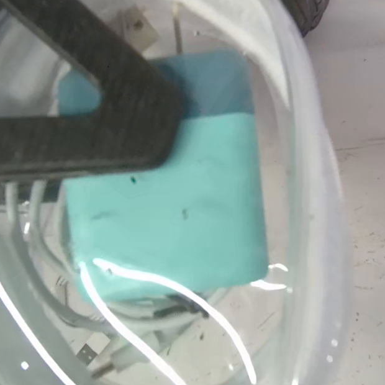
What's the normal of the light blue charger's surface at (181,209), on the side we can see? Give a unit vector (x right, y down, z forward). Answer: (-0.12, -0.06, -0.99)
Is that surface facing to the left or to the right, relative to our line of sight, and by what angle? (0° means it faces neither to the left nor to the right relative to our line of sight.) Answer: 9 degrees to the left.
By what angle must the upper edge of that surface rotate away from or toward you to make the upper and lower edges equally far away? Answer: Turn it 1 degree toward me.
